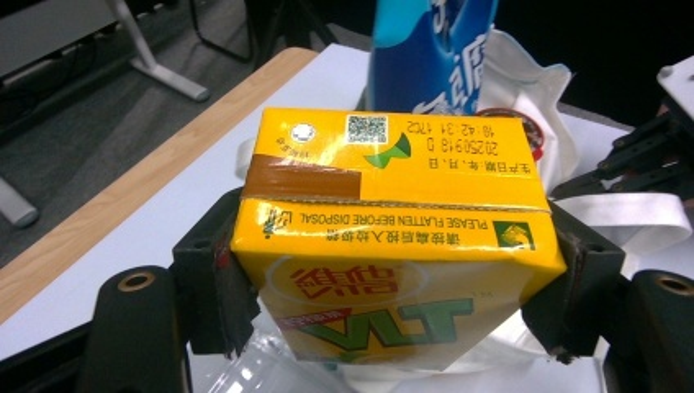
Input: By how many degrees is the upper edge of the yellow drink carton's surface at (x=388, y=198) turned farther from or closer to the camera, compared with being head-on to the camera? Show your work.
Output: Normal (right, down, forward): (0.00, -0.49, -0.87)
Result: Farther by 29 degrees
